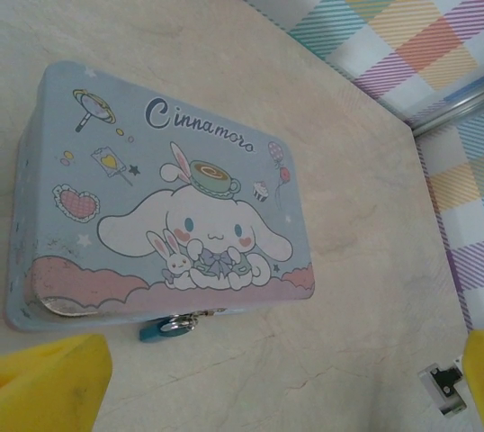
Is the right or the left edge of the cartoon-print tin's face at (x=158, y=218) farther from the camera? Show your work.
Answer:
Normal (right, down, forward): x=0.62, y=-0.32, z=-0.71
Result: Right
